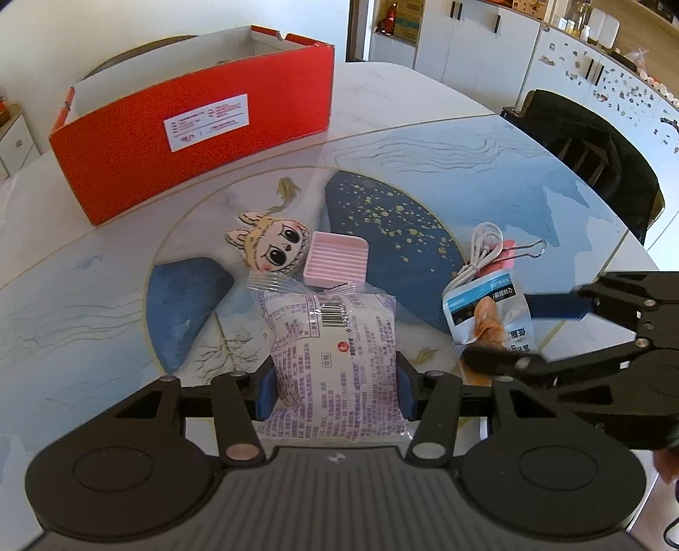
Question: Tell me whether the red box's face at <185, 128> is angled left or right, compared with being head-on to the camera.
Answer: right

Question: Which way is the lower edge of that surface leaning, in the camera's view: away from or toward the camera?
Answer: away from the camera

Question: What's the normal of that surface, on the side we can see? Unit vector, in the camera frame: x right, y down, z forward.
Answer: (0.58, 0.71, -0.40)

